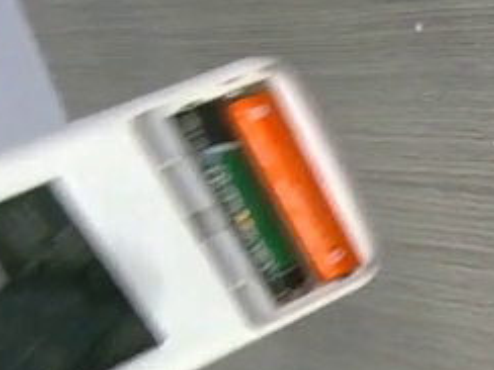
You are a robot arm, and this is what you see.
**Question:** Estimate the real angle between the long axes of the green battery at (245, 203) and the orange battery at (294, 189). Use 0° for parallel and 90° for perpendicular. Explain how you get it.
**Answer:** Ends: upper (193, 108); lower (294, 291)
Axis, lower to upper (right, down, forward): (-0.43, -0.90, -0.03)
Other ends: upper (241, 95); lower (344, 276)
Other axis, lower to upper: (-0.46, -0.89, 0.00)
Result: 2 degrees

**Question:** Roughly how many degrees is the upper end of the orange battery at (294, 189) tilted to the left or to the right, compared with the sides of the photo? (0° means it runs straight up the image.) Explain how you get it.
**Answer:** Ends: upper (241, 95); lower (344, 276)
Result: 30 degrees left

